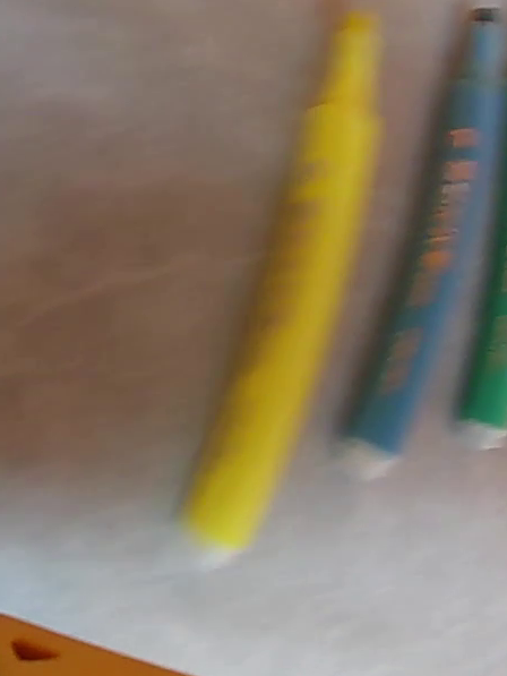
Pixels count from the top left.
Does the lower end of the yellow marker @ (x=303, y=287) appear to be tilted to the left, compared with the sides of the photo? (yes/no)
yes
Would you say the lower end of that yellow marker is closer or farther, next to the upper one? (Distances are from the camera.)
closer
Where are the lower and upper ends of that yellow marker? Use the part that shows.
(x=201, y=552) and (x=357, y=11)
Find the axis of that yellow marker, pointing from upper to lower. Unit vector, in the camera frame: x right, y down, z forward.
(-0.33, 0.94, -0.08)
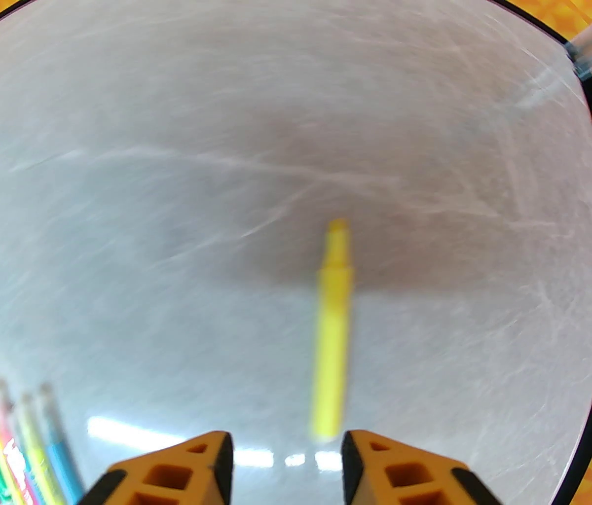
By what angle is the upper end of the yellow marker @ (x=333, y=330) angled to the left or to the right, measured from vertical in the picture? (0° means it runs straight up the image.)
3 degrees to the right
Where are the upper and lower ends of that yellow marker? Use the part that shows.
(x=336, y=219) and (x=325, y=439)
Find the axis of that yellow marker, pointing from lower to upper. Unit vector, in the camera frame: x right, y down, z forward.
(0.03, -0.99, 0.10)
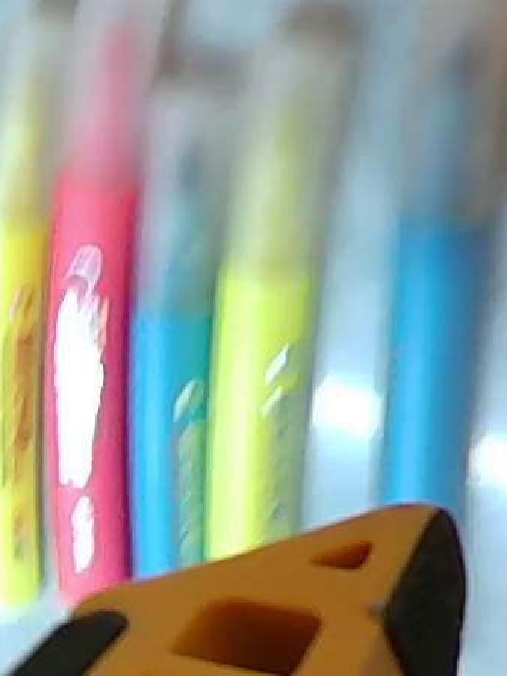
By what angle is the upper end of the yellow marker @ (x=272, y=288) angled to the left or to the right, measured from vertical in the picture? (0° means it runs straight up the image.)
5 degrees to the right
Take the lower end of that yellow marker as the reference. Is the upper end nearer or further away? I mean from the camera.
nearer
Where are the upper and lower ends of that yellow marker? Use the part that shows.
(x=308, y=7) and (x=257, y=565)
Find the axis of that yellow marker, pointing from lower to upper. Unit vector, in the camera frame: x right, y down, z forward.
(0.11, -0.96, -0.25)
